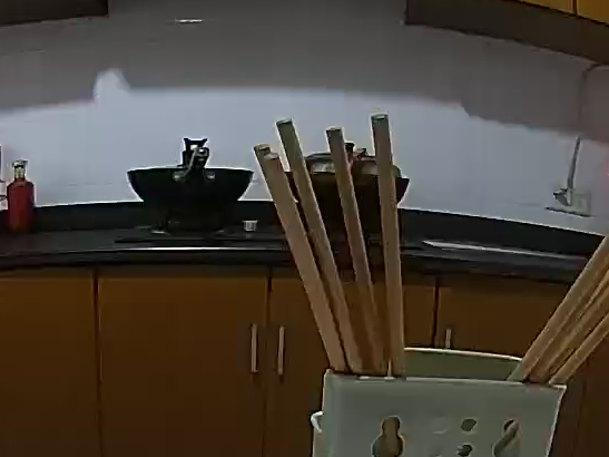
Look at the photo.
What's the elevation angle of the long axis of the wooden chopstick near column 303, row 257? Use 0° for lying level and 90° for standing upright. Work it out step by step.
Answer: Ends: upper column 263, row 143; lower column 341, row 373
Axis, lower to upper (right, down, forward): x=-0.29, y=-0.89, z=-0.36
Up: x=0.05, y=-1.00, z=-0.02
Result: 62°
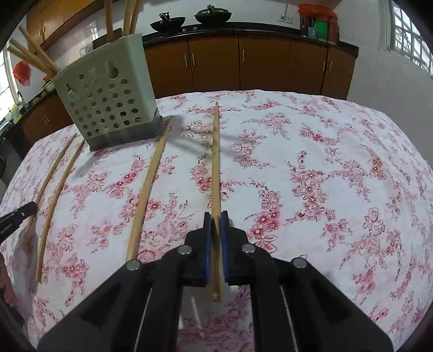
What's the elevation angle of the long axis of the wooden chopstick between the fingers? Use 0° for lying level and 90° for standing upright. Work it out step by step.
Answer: Ends: lower column 215, row 301; upper column 215, row 102
Axis, upper to lower (right, down, forward): x=0.00, y=0.76, z=-0.65
Up: x=-0.06, y=-0.65, z=-0.76
Result: 0°
